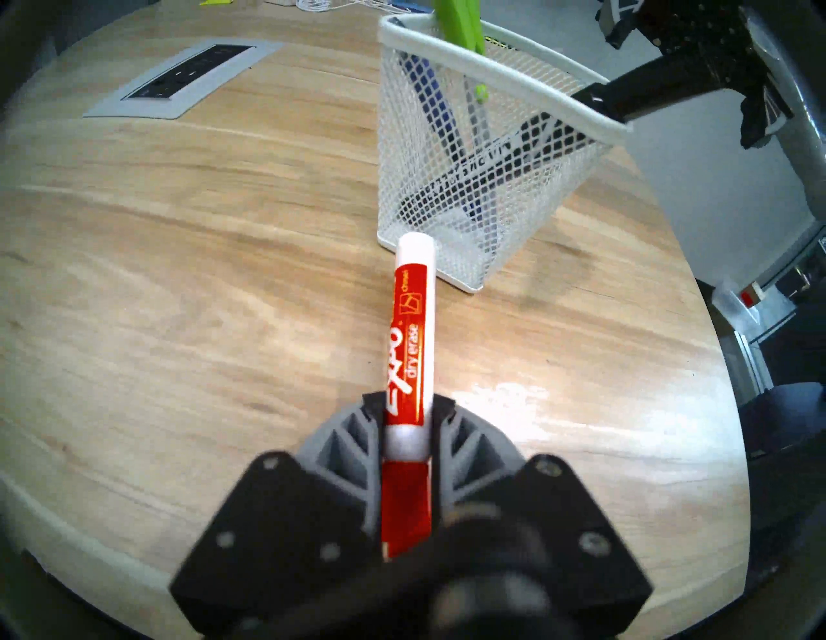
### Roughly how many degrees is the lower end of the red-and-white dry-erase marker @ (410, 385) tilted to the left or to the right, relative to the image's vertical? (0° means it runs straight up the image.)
To the left by 2°.

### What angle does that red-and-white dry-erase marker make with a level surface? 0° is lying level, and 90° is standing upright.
12°.

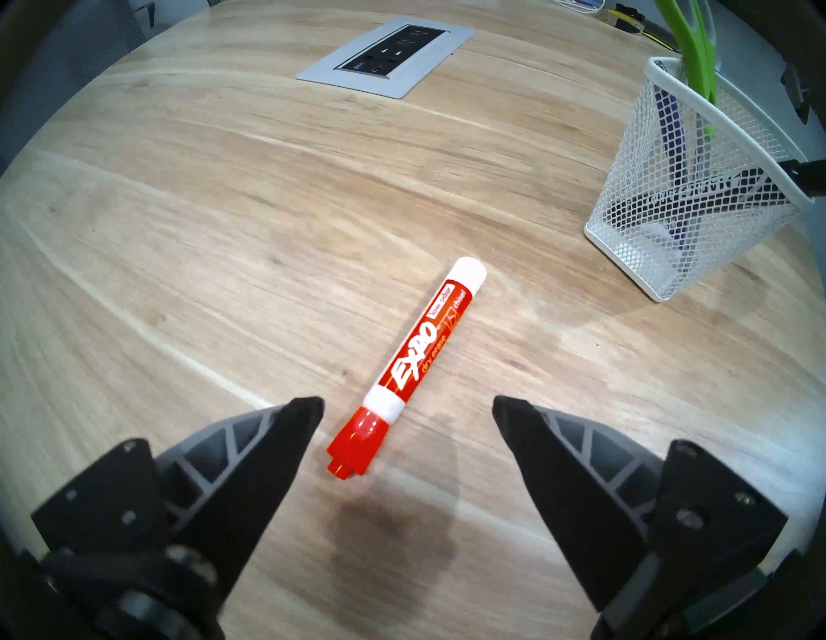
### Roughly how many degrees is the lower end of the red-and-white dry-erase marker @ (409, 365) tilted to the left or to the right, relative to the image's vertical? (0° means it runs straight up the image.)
To the left by 34°.

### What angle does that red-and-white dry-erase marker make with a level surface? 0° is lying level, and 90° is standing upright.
3°.

